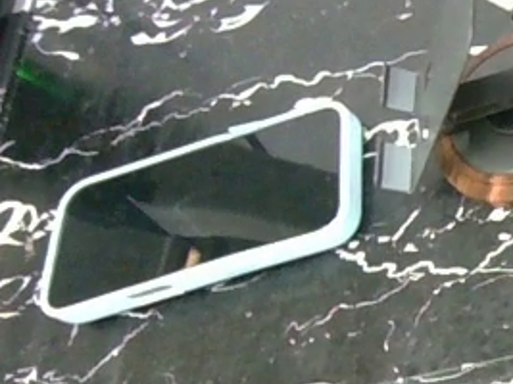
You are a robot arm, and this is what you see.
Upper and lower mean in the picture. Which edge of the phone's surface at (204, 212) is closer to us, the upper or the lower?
The lower edge
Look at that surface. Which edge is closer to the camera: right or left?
The right edge
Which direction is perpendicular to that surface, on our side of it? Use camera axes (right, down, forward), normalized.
x=-0.64, y=-0.48, z=-0.60
